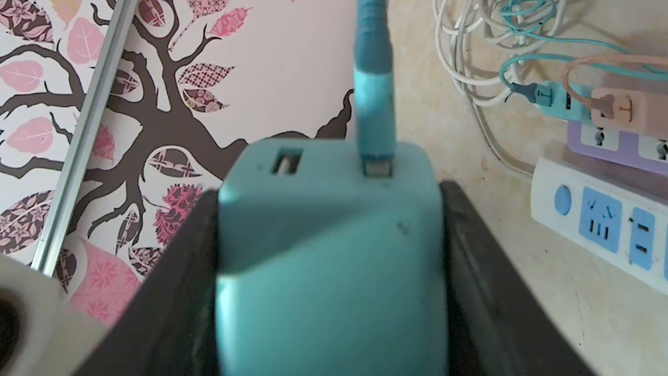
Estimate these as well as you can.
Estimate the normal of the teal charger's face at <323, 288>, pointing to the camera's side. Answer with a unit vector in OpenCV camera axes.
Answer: [-0.04, 0.37, -0.93]
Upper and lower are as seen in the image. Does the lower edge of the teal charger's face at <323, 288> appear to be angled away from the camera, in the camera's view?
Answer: yes
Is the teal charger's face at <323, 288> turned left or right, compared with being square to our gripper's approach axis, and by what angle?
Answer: left by 4°
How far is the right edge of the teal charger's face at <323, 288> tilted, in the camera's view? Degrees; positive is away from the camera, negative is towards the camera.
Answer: -4
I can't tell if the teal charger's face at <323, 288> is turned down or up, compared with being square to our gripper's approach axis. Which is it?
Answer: up
